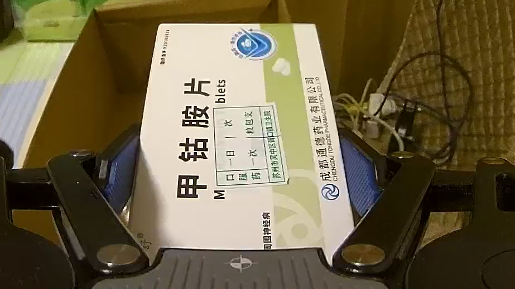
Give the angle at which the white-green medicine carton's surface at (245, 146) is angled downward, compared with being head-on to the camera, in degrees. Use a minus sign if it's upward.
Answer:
-29
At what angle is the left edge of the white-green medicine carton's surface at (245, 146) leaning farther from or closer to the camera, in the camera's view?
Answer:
1° closer to the camera.
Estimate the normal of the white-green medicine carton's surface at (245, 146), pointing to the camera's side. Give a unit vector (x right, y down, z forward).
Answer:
[0.04, -0.49, -0.87]
